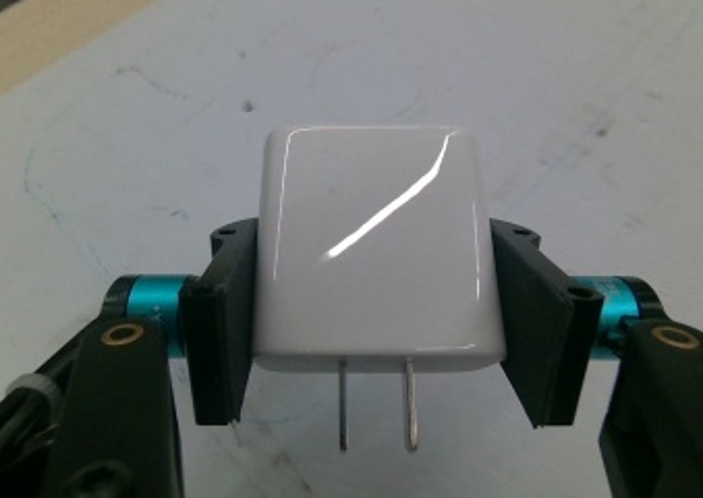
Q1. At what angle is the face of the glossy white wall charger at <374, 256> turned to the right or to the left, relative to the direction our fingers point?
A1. Left by 2°.

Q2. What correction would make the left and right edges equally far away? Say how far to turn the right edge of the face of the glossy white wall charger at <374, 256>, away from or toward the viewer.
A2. Turn it toward the viewer by 4°.

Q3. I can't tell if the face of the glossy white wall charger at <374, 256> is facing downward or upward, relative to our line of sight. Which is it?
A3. Up.

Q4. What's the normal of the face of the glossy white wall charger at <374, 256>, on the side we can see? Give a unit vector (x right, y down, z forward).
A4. [0.02, -0.35, -0.94]

